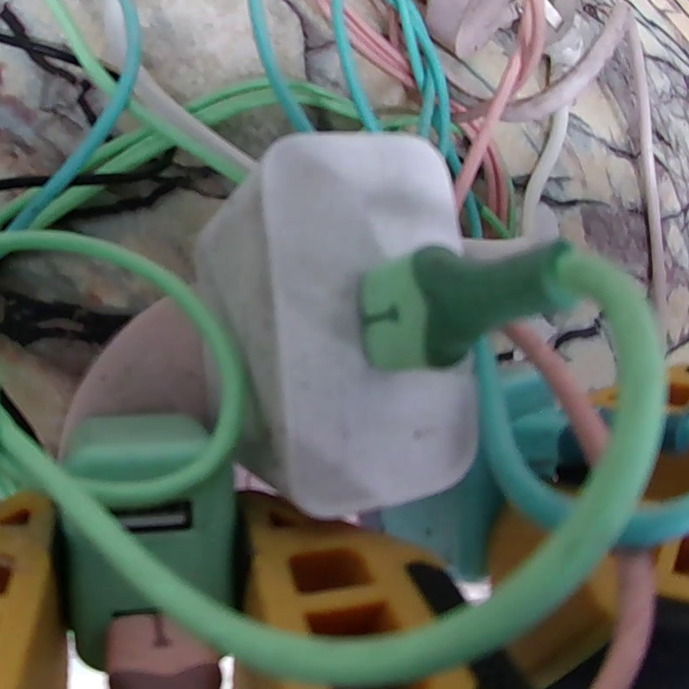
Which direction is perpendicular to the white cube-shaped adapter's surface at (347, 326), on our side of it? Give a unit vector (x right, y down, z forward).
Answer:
x=0.38, y=-0.01, z=-0.93
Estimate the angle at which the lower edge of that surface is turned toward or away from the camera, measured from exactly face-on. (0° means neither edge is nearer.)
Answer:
3° toward the camera
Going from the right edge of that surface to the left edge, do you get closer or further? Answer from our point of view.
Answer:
Closer
